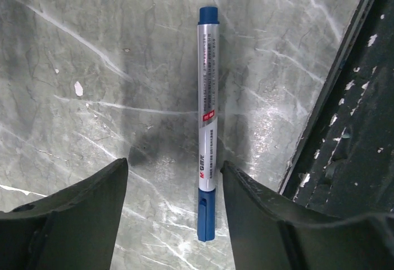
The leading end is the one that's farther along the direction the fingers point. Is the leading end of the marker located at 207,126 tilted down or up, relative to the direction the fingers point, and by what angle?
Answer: 60 deg up
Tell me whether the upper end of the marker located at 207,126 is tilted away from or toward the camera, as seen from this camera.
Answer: toward
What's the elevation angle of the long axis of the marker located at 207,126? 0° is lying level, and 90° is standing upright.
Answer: 1 deg
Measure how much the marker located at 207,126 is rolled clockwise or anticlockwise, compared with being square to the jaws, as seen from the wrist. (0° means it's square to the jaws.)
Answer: 3 deg anticlockwise
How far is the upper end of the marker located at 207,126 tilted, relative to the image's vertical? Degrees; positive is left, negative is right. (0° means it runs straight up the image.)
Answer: 0
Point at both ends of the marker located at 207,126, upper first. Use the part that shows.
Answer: 207,6 and 207,241
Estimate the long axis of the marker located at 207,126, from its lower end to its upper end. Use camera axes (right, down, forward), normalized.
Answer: x=-0.02, y=-0.94, z=-0.35
